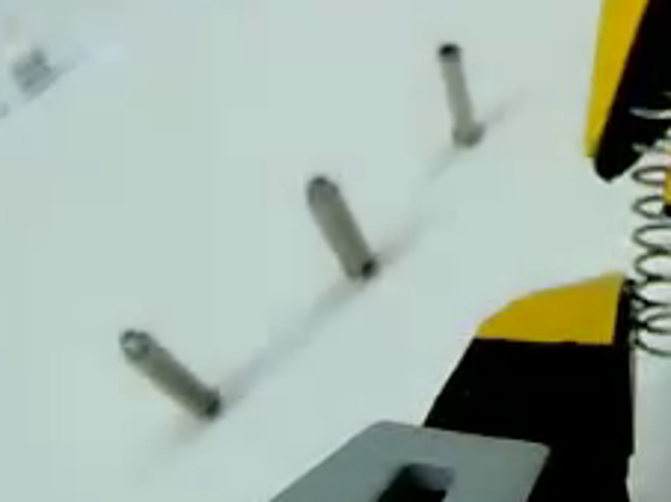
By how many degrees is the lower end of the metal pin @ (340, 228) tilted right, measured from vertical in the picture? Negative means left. 28
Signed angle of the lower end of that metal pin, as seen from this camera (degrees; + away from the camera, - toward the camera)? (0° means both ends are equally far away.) 48
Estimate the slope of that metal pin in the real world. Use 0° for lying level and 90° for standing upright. 88 degrees
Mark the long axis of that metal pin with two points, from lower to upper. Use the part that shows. (367, 277) and (314, 177)
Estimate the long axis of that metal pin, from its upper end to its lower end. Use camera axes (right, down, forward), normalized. (0.32, 0.57, 0.76)
